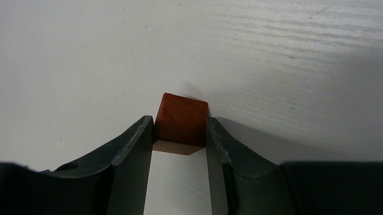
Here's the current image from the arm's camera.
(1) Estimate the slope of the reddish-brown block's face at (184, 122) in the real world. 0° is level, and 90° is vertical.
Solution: 51°
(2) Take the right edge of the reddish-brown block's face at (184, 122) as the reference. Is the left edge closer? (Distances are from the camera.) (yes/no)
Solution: Yes
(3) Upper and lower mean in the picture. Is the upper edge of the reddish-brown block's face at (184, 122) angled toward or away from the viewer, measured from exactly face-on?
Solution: Away
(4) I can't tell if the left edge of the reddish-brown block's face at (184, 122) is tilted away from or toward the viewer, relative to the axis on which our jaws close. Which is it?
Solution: Toward
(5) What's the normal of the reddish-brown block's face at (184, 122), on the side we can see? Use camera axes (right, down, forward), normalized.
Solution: [0.25, -0.27, -0.93]
